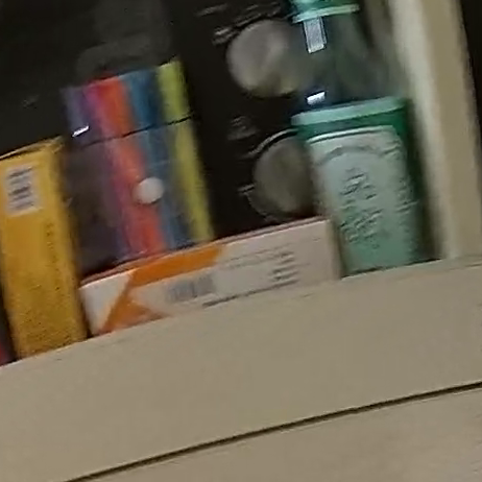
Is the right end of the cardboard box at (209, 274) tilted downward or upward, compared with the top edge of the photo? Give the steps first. Ends: right (336, 245); left (84, 310)
Result: up
